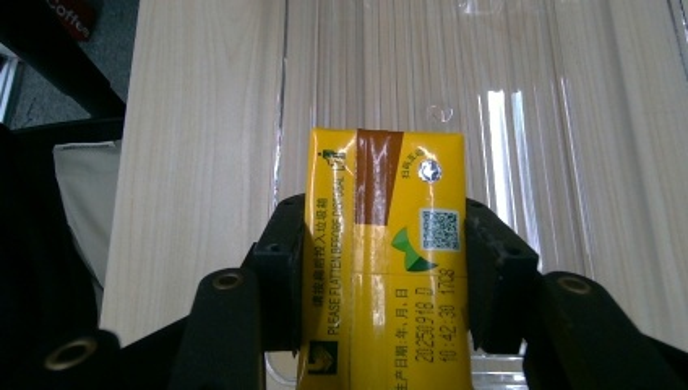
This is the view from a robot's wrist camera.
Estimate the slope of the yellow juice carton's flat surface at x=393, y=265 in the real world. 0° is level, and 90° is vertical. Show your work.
Normal (right, down, forward): x=0.00, y=-0.14, z=-0.99
Up: x=-0.06, y=-0.22, z=-0.97
Result: 6°
